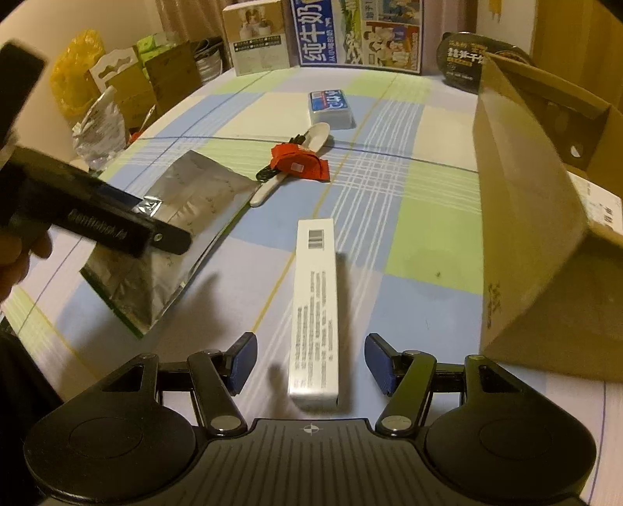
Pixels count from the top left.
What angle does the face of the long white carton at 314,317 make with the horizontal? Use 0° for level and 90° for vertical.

1°

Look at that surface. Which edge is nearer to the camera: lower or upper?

The lower edge

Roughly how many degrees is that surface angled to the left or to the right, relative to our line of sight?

6° to the left

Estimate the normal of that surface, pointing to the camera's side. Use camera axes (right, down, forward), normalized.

x=-0.11, y=-0.63, z=-0.77

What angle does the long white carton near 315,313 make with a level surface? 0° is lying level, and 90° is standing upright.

1°

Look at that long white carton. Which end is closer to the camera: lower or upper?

The lower end

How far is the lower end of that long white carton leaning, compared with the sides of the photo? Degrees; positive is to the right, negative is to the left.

-1

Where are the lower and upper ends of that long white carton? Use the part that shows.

313,408 and 316,217

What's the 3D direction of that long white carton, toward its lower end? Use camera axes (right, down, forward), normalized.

x=-0.02, y=0.78, z=-0.63

